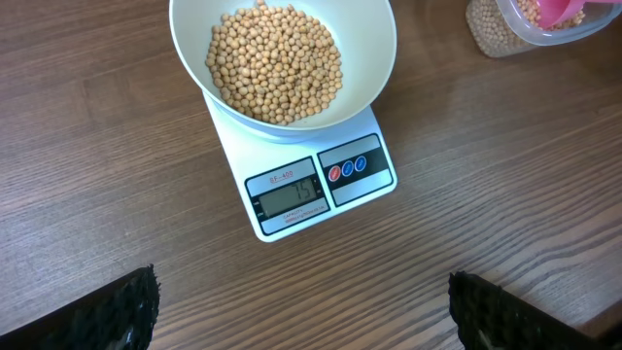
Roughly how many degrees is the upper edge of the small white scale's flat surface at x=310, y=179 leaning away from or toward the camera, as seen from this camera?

2 degrees away

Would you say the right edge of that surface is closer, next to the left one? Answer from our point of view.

Nope

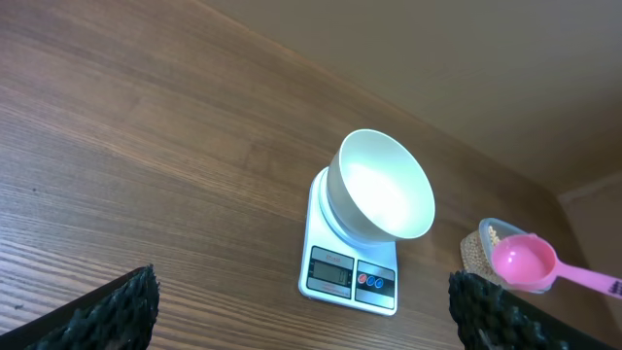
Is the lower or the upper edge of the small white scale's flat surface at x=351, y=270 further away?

Upper

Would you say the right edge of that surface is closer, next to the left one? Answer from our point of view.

Nope

